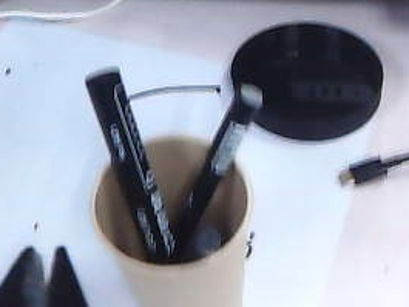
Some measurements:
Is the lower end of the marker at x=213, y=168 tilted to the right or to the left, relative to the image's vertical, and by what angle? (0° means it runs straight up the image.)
26° left.

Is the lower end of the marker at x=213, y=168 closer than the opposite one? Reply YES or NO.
NO

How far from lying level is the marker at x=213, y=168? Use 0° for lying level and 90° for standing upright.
59°.

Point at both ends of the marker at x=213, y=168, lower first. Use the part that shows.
x=172, y=254 and x=253, y=86

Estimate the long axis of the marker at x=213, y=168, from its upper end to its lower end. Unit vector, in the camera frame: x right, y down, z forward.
(-0.37, 0.75, 0.54)

